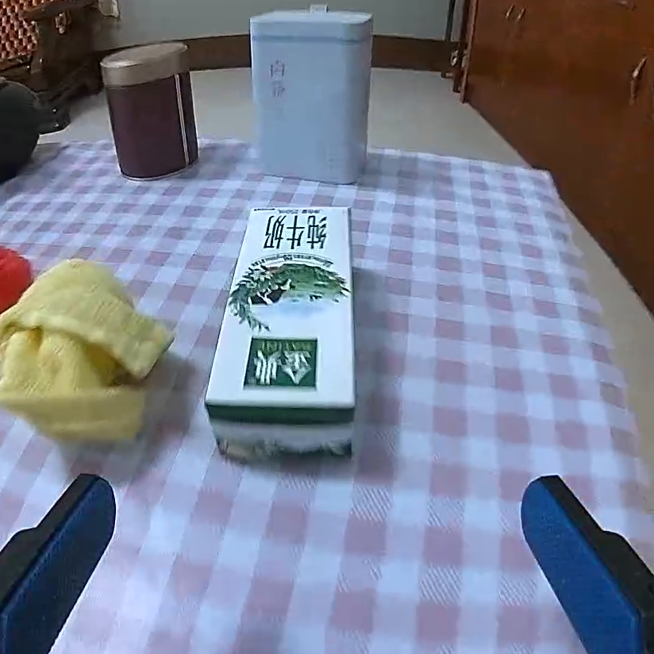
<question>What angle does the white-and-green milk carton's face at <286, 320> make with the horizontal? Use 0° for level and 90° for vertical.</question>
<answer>2 deg</answer>
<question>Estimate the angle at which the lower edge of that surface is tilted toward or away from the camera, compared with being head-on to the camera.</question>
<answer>45 deg toward</answer>
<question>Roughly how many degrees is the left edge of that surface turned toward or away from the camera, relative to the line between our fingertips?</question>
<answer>1 deg away</answer>
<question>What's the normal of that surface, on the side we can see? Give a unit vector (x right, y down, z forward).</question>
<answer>[0.00, -0.70, -0.72]</answer>
